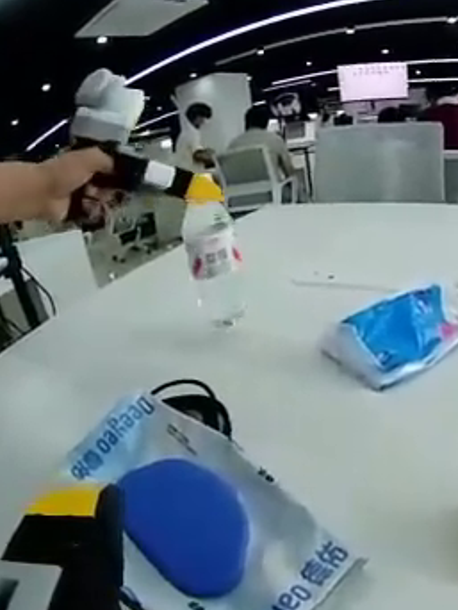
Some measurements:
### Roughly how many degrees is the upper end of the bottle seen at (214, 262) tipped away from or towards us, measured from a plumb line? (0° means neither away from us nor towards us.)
0°

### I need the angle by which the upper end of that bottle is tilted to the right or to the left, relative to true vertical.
0°

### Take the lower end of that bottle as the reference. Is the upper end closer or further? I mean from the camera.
Closer

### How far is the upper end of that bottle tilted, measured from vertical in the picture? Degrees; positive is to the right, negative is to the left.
-13

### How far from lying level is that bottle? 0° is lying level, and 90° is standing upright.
89°

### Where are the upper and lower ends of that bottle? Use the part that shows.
(201, 198) and (229, 325)

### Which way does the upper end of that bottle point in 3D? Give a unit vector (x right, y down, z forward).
(-0.22, -0.89, -0.39)

